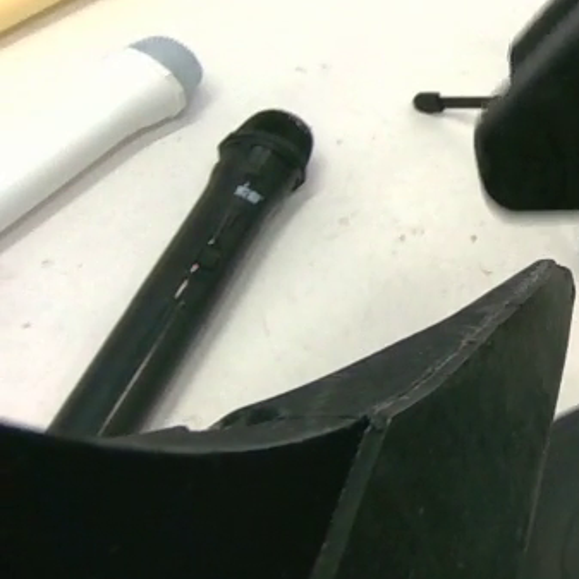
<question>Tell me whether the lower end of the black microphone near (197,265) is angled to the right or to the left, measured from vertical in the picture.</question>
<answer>Left.</answer>
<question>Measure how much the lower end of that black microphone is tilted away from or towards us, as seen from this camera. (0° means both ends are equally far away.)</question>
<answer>Towards by 28 degrees.</answer>
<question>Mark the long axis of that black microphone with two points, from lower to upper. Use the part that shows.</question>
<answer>(84,441) and (293,116)</answer>
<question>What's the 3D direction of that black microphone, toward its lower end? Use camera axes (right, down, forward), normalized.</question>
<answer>(-0.36, 0.81, -0.47)</answer>
